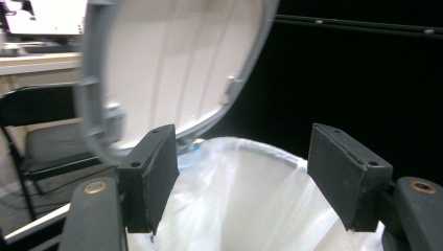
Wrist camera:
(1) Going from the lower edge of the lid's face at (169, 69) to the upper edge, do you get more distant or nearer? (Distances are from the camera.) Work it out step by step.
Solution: Normal (right, down, forward): (0.73, 0.57, -0.39)
Result: Nearer
